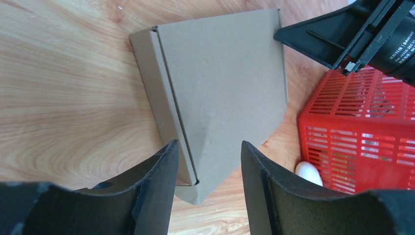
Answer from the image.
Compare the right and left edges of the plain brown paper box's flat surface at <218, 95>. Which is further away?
right
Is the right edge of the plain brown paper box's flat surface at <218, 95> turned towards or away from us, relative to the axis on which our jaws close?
away
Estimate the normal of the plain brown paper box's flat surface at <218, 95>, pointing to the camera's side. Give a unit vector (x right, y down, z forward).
[0.73, 0.10, -0.68]
